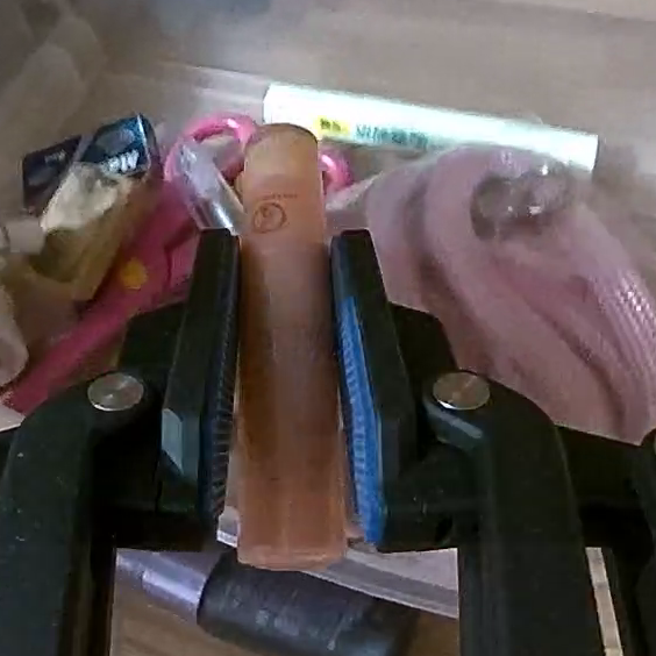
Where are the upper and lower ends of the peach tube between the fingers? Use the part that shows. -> column 282, row 124 and column 289, row 570
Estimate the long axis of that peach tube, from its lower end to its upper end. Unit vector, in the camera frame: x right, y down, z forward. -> (-0.05, -0.94, 0.33)
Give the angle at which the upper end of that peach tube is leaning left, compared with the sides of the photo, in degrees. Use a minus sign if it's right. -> 1
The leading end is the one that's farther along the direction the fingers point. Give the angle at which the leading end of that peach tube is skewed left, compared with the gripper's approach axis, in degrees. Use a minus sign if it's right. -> 1
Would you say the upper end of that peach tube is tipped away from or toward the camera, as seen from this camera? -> Away
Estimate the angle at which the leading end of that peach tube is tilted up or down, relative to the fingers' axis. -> 36 degrees up
